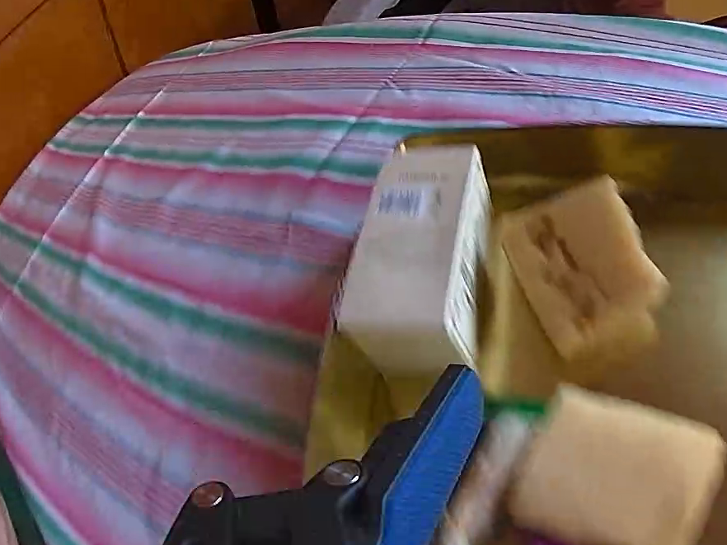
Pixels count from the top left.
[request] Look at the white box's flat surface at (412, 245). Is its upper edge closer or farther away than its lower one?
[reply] farther away
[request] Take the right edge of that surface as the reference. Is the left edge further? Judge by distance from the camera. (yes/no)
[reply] yes
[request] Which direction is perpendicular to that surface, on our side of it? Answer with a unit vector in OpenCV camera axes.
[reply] (-0.37, -0.52, -0.77)
